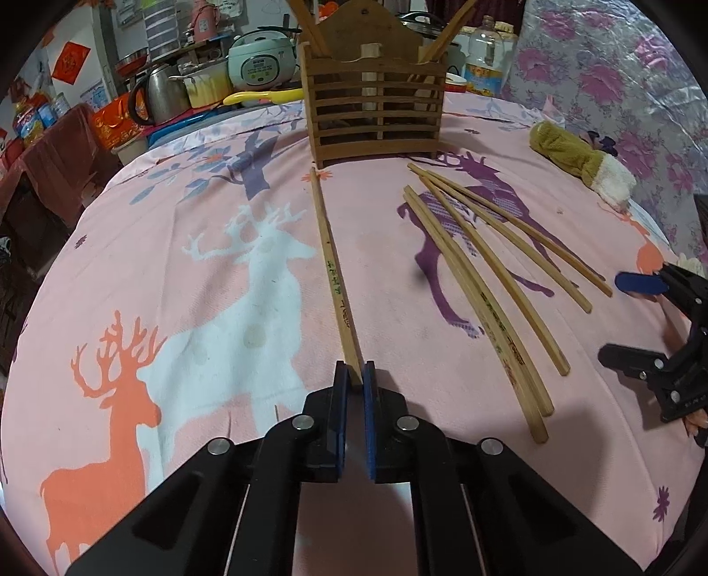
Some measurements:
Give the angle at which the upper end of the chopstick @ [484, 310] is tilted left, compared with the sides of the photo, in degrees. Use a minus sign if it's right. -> 28
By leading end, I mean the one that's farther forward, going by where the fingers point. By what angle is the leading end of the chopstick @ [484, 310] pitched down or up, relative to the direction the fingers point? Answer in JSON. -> {"direction": "up", "degrees": 39}
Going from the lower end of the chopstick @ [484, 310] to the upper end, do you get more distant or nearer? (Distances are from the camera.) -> more distant
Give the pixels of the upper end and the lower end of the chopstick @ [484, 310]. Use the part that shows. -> [406, 186] and [542, 443]
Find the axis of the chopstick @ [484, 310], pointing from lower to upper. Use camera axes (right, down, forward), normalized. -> (-0.23, -0.77, 0.60)
